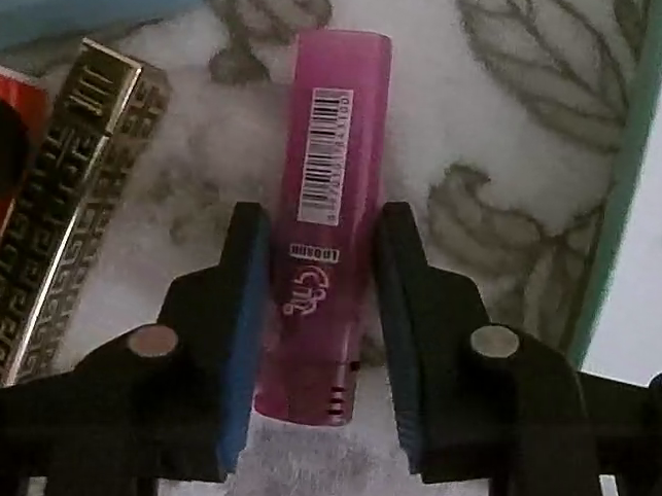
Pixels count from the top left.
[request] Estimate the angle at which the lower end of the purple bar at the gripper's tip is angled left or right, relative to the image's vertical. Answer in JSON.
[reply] {"direction": "left", "degrees": 4}
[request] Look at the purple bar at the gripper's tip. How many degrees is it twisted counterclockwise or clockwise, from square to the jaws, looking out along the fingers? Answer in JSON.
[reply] {"direction": "clockwise", "degrees": 5}
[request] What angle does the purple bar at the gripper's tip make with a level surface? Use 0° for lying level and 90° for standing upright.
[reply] 1 degree
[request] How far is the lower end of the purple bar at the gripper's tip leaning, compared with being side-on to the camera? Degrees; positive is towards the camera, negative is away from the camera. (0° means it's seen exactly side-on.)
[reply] -5
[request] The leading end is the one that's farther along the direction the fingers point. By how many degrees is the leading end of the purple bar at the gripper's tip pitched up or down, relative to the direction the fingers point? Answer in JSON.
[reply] {"direction": "up", "degrees": 64}
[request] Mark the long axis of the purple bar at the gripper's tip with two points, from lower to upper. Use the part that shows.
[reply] column 309, row 425 and column 341, row 29
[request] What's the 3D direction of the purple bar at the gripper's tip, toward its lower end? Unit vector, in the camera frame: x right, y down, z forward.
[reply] [-0.08, 0.99, 0.10]
